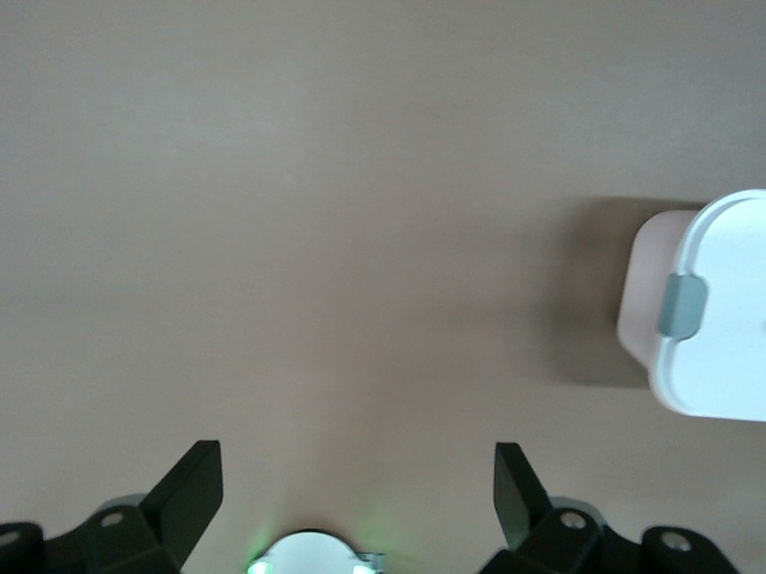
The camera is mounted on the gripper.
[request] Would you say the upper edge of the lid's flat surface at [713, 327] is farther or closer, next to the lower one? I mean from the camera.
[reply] Closer
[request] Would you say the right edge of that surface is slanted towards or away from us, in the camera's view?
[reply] Away from us
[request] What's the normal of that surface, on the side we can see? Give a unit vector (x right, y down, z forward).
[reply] (0.11, 0.24, -0.97)
